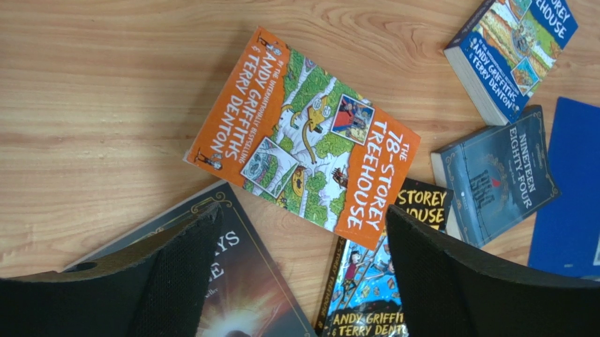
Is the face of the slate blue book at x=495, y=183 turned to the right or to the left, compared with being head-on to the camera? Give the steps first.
Normal (right, down, forward): (0.36, 0.04, -0.93)
Result: Right.

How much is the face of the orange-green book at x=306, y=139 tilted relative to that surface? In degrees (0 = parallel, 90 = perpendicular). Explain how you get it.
Normal (right, down, forward): (0.37, 0.01, -0.93)
Other normal: (0.36, 0.04, -0.93)
Result: 2 degrees.

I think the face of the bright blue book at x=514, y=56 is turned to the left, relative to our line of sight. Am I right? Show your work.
Normal (right, down, forward): (0.36, 0.07, -0.93)
Result: No.

